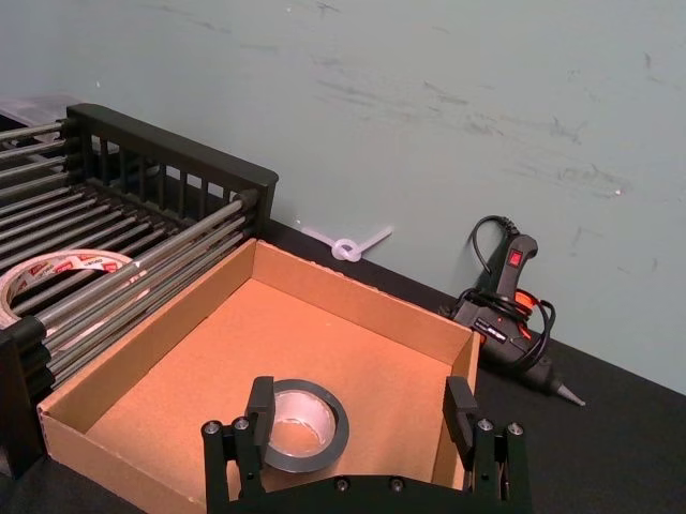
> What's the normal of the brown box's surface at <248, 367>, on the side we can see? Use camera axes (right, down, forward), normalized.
[0.23, -0.82, -0.52]
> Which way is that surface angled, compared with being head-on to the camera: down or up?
up
